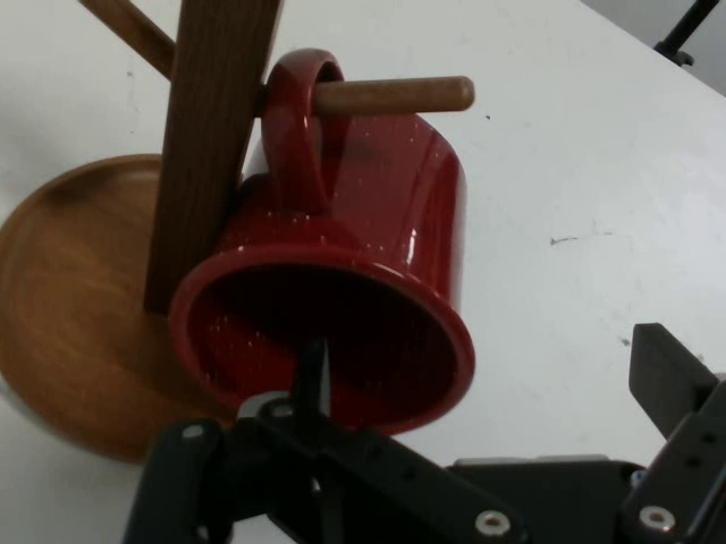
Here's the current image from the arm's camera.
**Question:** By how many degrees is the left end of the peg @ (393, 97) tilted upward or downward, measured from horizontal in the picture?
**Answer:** 3 degrees downward

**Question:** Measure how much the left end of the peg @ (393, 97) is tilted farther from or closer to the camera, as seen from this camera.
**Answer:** 19 degrees farther from the camera

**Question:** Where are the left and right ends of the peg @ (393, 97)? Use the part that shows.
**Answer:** (314, 101) and (474, 93)

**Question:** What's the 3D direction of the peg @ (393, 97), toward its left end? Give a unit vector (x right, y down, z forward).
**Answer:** (-0.93, -0.04, 0.37)

